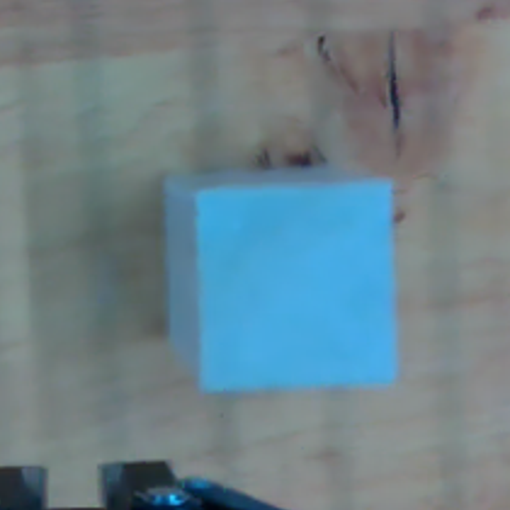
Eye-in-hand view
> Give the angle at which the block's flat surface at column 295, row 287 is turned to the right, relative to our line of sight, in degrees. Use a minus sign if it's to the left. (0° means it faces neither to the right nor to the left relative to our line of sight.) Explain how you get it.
Normal (right, down, forward): (0.25, 0.13, -0.96)
Result: 17
